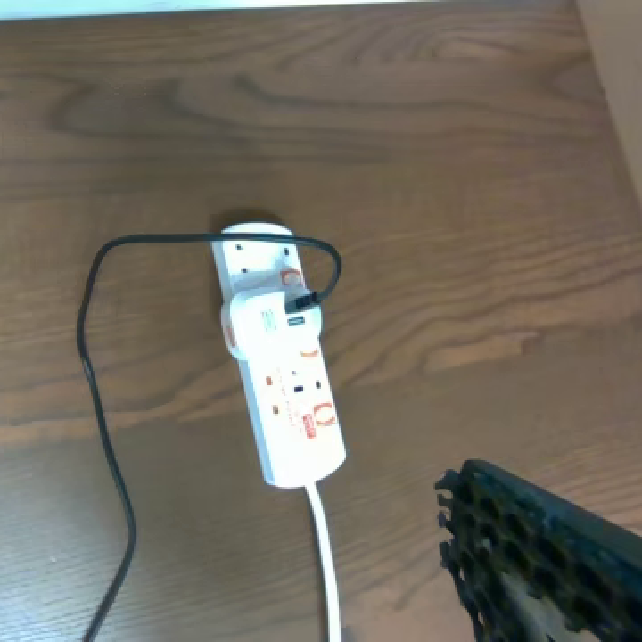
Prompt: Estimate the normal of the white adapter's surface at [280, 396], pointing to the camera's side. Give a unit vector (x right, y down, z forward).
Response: [0.46, -0.14, -0.88]

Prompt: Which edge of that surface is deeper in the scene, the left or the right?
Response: Right

